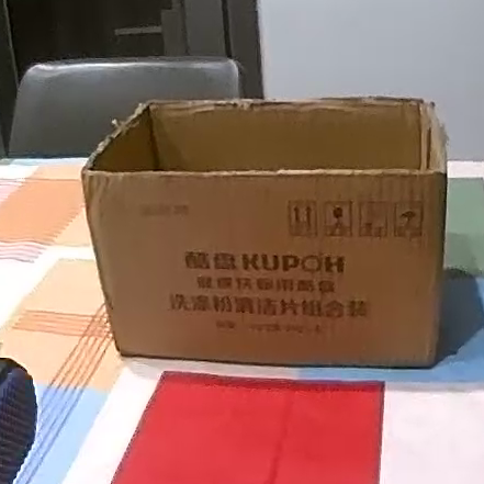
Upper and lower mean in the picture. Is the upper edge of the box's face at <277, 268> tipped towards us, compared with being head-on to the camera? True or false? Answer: true
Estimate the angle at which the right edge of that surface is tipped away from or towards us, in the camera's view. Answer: towards by 10 degrees
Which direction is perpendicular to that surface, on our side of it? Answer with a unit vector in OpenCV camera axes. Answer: (-0.19, 0.50, -0.85)
